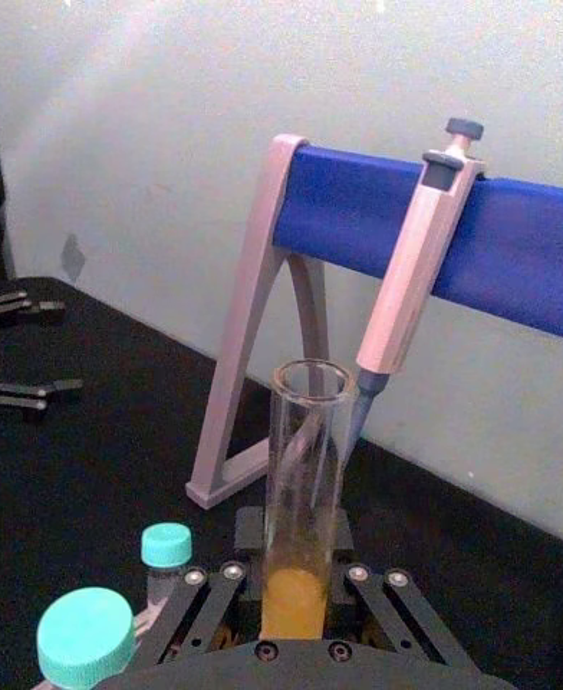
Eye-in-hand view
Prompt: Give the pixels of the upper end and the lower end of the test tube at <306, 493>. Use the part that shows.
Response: <322, 360> and <289, 641>

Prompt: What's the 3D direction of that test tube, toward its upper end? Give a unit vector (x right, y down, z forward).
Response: x=0.07, y=-0.91, z=-0.42

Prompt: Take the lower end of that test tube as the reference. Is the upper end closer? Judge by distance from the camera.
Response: yes

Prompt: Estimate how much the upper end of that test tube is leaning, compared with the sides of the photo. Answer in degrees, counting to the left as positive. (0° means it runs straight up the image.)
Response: -7

